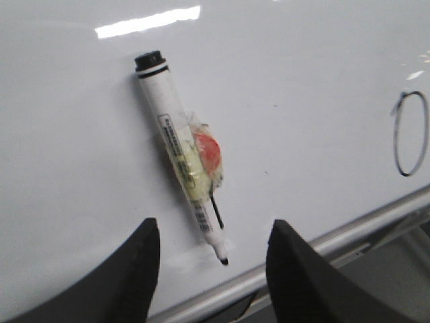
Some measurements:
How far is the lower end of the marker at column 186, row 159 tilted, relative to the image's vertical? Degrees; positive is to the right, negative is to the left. 20
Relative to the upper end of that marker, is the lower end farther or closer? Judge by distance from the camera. farther
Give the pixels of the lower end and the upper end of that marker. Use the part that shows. column 224, row 265 and column 147, row 53
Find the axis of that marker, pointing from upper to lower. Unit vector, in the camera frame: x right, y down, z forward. x=0.29, y=0.87, z=0.40
